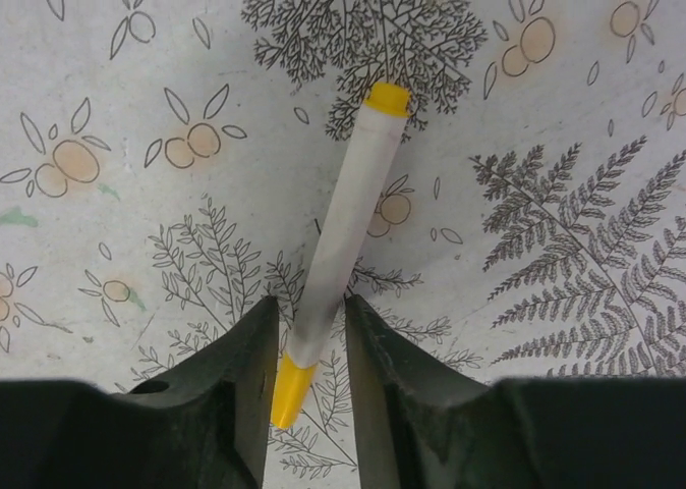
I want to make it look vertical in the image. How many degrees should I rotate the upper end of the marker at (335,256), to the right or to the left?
turn it 19 deg left
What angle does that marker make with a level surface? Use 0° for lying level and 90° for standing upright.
1 deg
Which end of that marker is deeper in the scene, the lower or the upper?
lower
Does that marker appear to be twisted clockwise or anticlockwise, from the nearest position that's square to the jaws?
clockwise
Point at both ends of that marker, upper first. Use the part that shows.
(393,84) and (277,426)
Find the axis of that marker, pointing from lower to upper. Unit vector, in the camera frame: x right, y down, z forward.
[0.30, -0.87, -0.40]
